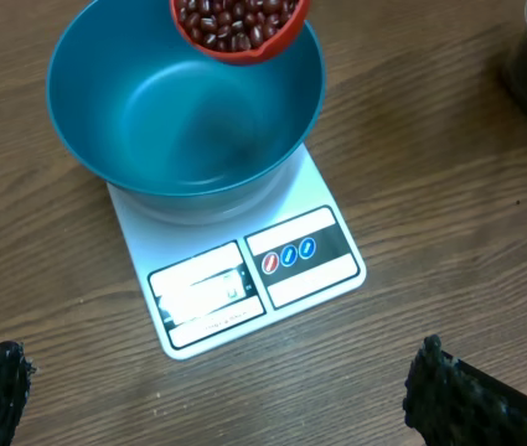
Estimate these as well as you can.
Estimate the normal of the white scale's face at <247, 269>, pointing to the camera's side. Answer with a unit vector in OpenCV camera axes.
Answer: x=0.11, y=-0.26, z=-0.96
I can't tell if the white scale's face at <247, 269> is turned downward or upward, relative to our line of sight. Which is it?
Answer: upward
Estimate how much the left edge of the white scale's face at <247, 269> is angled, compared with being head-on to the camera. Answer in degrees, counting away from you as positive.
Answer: -4
